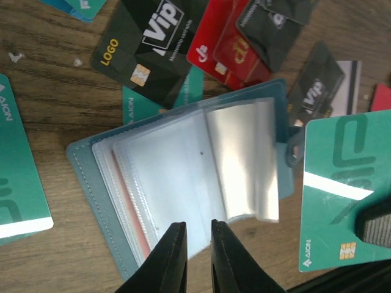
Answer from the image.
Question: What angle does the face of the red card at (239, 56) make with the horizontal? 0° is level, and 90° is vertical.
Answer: 1°.

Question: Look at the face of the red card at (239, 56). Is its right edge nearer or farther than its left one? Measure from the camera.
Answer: Farther.

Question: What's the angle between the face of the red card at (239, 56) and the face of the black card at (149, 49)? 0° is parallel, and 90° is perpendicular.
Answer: 1°.

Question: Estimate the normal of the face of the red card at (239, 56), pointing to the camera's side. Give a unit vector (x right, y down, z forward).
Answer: [0.48, 0.21, -0.85]

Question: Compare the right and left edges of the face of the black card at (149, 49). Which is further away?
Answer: The right edge.

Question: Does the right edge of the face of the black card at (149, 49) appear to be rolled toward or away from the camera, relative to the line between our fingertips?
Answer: Away from the camera.

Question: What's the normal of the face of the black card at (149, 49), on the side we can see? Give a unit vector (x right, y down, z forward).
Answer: [0.46, 0.20, -0.86]

